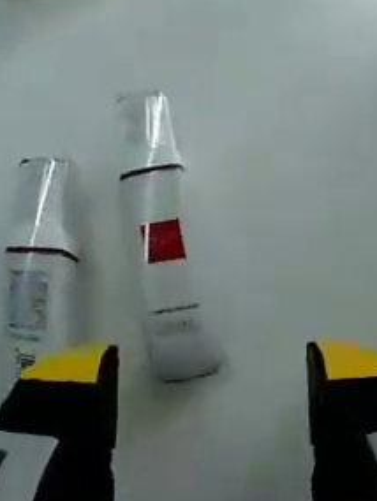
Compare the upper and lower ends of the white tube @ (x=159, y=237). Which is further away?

Upper.

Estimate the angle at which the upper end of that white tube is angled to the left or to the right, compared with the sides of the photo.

Left by 8 degrees.

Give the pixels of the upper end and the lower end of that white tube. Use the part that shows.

(x=143, y=92) and (x=182, y=380)

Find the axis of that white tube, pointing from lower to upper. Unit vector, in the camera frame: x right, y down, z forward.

(-0.15, -0.95, 0.25)

